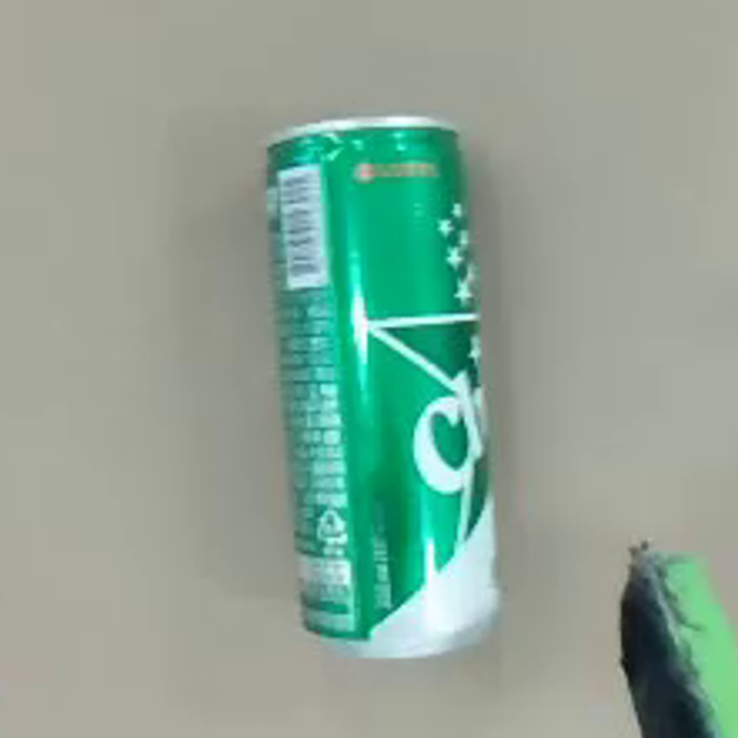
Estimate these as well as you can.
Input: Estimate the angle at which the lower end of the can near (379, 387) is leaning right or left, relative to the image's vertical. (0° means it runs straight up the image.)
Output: Right by 4 deg
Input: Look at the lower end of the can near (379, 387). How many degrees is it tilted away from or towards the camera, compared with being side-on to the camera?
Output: Away from the camera by 4 deg
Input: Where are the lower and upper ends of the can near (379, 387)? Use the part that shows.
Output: (399, 656) and (357, 118)
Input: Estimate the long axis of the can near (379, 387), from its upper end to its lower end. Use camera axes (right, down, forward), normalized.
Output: (0.08, 1.00, 0.06)
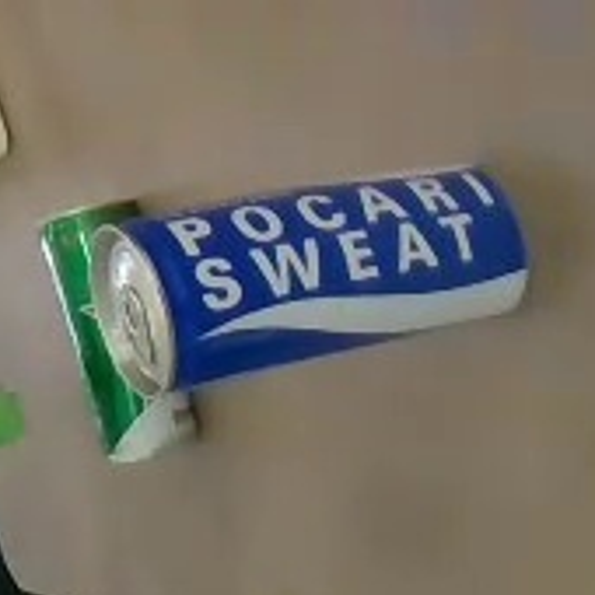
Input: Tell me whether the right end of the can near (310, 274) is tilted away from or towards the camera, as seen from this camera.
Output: Away from the camera
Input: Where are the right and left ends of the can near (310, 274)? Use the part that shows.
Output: (519, 226) and (103, 332)
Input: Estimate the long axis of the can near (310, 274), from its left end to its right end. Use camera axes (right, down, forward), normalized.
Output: (0.84, -0.25, 0.48)
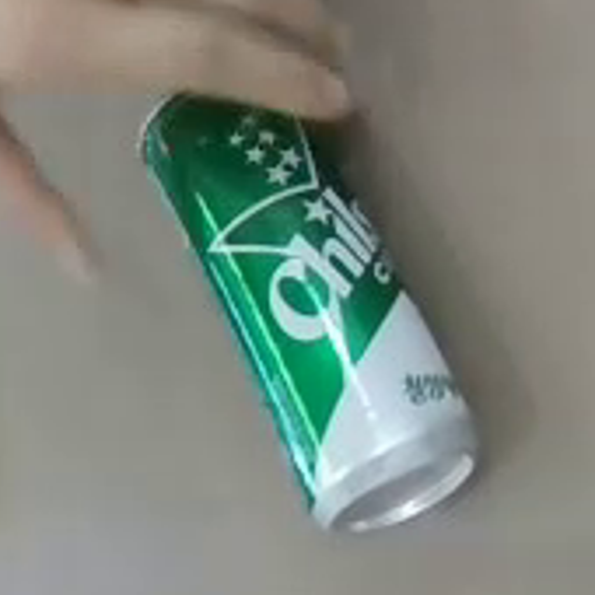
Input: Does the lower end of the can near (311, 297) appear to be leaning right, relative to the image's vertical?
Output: Yes
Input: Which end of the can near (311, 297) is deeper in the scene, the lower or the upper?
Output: The upper end
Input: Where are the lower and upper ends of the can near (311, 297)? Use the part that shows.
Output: (415, 516) and (194, 84)
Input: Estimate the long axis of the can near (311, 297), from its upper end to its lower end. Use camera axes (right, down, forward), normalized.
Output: (0.42, 0.82, -0.39)
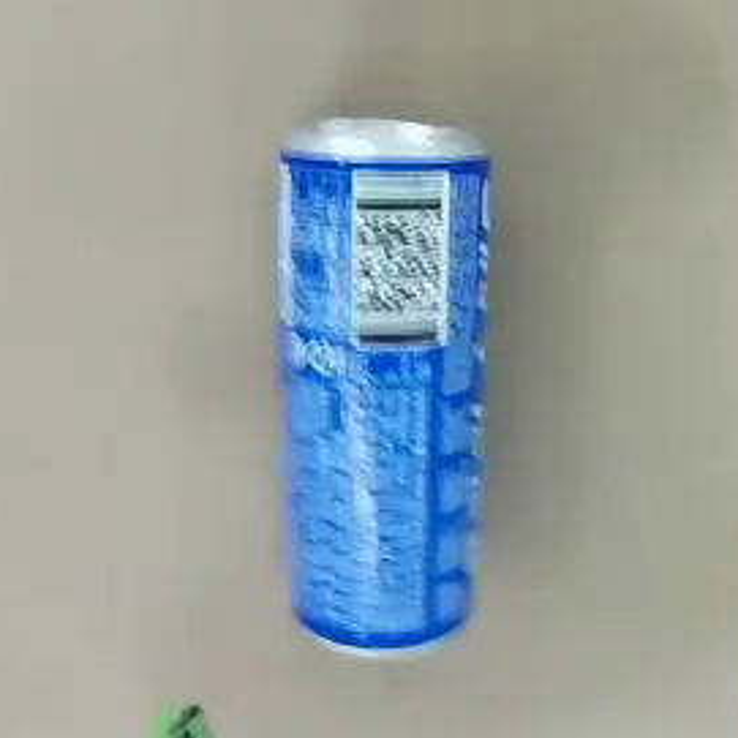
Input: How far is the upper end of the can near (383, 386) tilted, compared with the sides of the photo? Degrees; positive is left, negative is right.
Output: 0
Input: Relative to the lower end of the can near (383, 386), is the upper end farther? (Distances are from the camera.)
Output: No
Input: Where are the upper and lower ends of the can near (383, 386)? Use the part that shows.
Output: (385, 118) and (383, 654)
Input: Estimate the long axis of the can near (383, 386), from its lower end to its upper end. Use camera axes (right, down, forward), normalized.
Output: (0.00, -0.95, -0.30)
